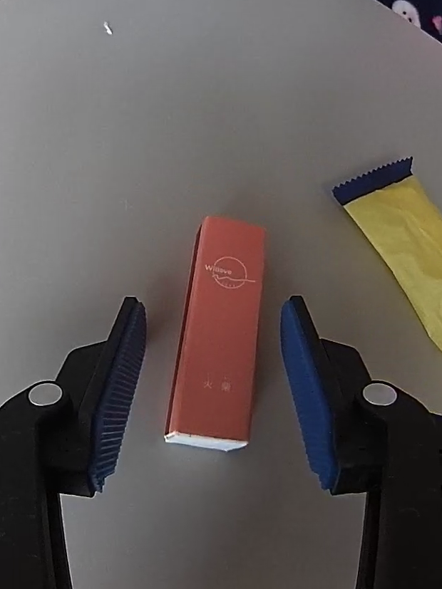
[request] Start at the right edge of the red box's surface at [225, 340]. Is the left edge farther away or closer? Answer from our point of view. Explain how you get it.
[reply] Normal (right, down, forward): [0.24, -0.38, -0.89]
Result: closer
